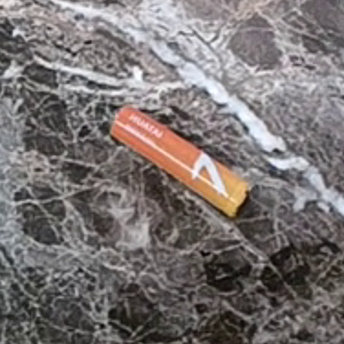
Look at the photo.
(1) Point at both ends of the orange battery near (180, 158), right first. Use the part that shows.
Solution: (243, 202) and (116, 116)
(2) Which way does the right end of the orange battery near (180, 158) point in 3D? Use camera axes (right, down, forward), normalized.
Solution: (0.83, 0.54, -0.14)
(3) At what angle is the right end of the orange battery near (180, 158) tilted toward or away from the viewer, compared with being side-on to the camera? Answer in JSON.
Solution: {"direction": "toward", "degrees": 8}
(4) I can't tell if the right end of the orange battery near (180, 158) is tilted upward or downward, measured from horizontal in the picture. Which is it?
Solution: down
